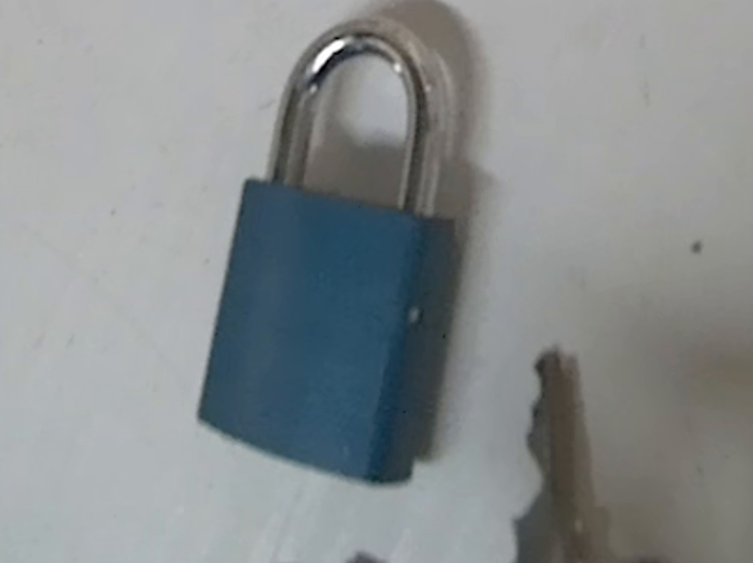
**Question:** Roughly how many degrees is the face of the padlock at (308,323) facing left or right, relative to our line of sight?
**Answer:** left by 32 degrees

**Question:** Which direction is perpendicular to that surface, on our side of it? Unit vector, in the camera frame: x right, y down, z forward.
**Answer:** x=-0.49, y=-0.01, z=-0.87

